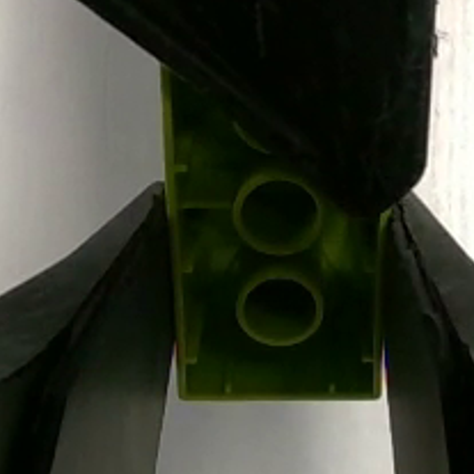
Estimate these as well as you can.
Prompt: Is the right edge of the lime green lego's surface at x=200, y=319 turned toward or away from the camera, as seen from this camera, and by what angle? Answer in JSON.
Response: {"direction": "toward", "degrees": 3}

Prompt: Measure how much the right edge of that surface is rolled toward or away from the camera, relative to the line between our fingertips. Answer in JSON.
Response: {"direction": "away", "degrees": 5}

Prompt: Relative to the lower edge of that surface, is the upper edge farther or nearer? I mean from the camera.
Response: Nearer.

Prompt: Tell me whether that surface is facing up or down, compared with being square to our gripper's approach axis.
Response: Up.

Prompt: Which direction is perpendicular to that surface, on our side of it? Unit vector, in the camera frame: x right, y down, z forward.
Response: (-0.01, 0.41, -0.91)

